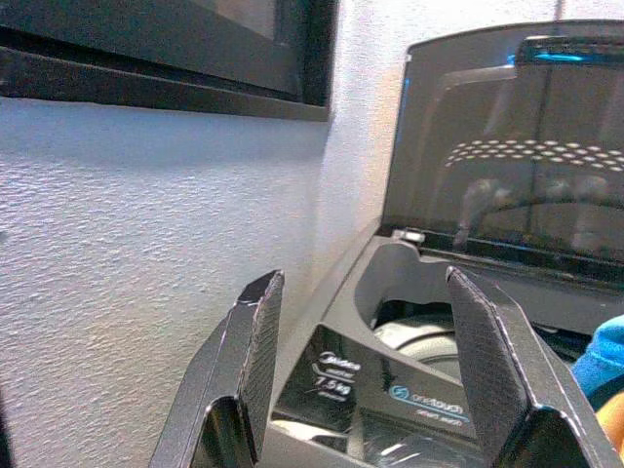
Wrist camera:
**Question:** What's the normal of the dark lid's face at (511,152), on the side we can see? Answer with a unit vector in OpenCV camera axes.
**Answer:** x=-0.29, y=0.29, z=-0.91

